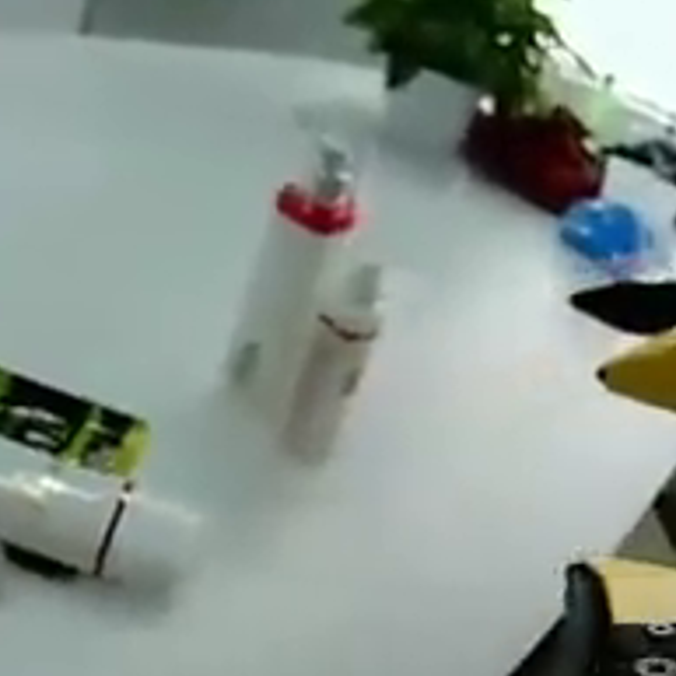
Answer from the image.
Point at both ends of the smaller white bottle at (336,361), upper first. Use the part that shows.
(372,262) and (298,458)
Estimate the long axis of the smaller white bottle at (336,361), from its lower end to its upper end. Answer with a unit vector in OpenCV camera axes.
x=0.31, y=-0.85, z=-0.43
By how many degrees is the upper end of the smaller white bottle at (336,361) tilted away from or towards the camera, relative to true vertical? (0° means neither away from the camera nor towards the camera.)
2° away
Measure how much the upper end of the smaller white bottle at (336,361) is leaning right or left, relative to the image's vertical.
21° right
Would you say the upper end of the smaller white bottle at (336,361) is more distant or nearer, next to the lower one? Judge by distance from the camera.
nearer
